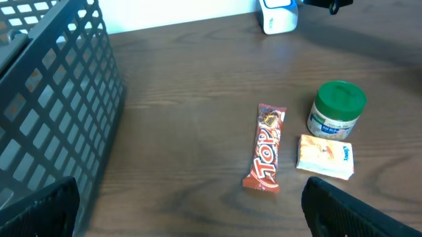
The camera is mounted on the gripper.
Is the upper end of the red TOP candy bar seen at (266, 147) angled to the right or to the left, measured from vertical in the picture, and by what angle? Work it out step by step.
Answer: Ends: upper (271, 105); lower (262, 190)
Result: right by 6 degrees
